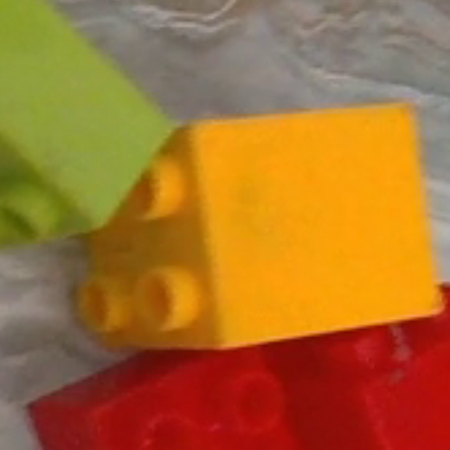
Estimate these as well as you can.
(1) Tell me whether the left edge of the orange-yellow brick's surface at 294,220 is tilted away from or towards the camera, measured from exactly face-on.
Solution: towards the camera
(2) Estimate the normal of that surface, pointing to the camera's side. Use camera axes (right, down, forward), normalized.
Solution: x=0.60, y=-0.11, z=-0.79
